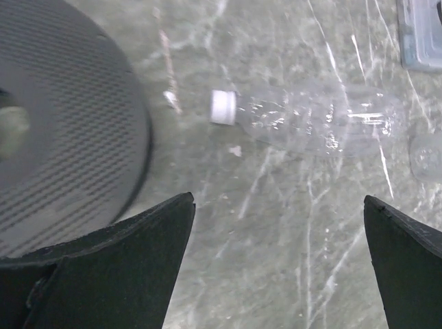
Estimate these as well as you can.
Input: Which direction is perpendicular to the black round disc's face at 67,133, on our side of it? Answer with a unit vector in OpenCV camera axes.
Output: (0.15, -0.05, -0.99)
